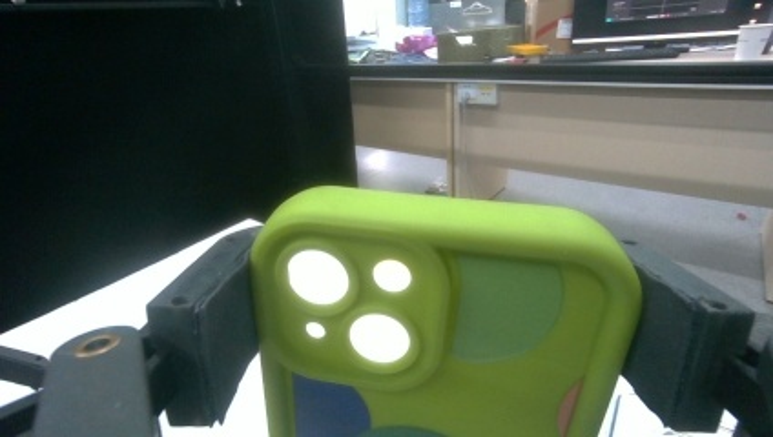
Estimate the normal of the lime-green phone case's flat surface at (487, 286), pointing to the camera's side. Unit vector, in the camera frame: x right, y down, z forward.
(-0.12, 0.29, -0.95)
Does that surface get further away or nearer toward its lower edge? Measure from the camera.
further away
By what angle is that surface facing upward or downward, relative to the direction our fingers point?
1 degree up
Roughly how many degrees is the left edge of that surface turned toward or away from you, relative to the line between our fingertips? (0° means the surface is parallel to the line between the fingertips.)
7 degrees away
